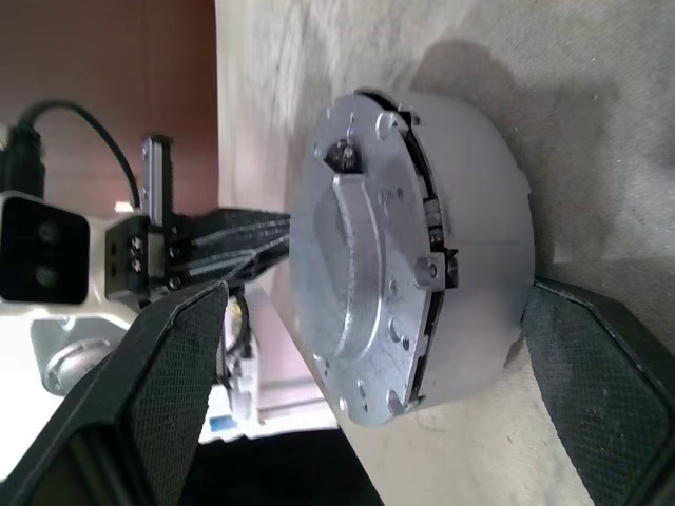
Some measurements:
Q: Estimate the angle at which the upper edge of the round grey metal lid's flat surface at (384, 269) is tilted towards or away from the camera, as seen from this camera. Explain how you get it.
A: Normal (right, down, forward): (-0.91, 0.03, -0.40)
Result: Towards by 5 degrees
